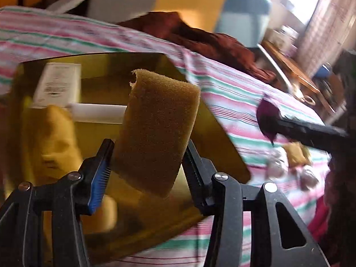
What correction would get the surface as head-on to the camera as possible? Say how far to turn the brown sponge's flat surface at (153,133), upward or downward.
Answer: Turn it 4° upward
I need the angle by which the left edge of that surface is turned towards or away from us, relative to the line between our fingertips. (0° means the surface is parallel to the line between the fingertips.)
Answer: 6° away from us
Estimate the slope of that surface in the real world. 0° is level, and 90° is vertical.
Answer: 42°
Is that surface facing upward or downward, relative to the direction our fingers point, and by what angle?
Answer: 24° upward
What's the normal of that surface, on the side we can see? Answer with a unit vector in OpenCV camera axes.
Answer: [0.09, 0.07, -0.99]
